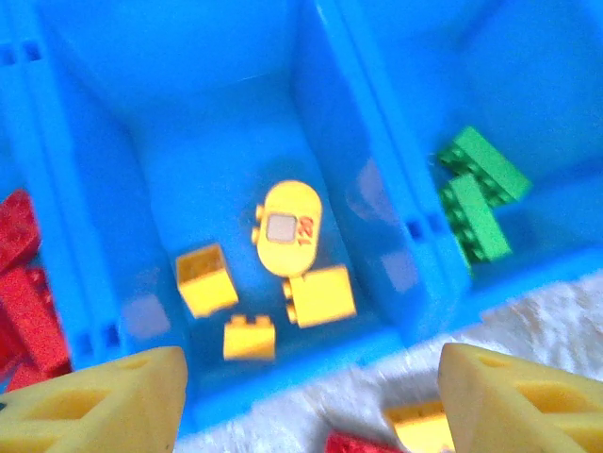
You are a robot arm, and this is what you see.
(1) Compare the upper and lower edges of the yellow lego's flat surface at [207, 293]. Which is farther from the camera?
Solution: Lower
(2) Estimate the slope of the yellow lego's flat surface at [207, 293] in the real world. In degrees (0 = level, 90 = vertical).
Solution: 37°
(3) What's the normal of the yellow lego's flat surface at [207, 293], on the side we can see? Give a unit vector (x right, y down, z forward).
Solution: x=0.31, y=0.44, z=-0.84
